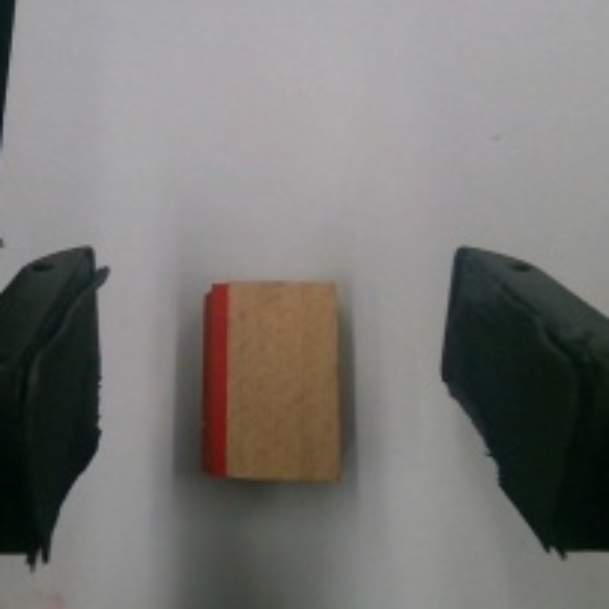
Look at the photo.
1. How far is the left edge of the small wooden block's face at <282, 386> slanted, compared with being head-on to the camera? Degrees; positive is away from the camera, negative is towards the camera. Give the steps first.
Normal (right, down, forward): (0.08, -0.15, -0.98)
Result: -2
